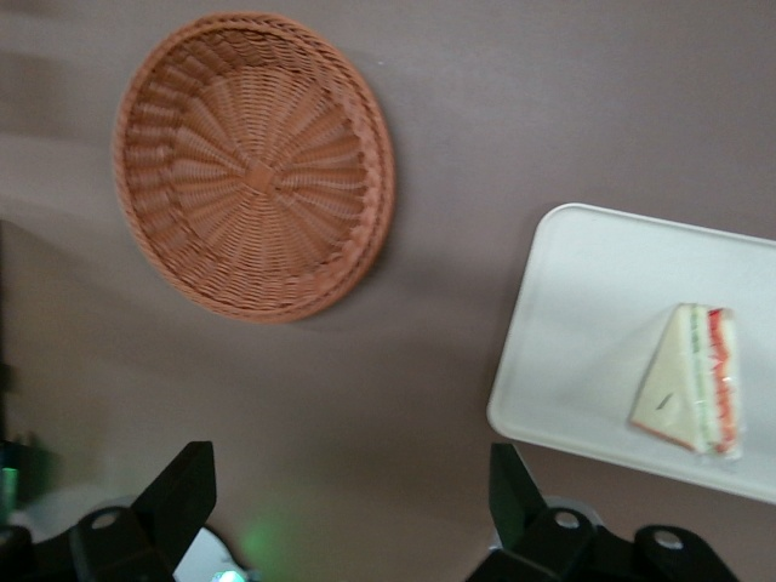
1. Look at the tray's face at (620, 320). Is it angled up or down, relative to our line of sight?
down
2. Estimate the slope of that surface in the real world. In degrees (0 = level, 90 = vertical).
0°
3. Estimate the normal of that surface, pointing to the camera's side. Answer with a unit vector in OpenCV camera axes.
(-0.18, 0.26, -0.95)
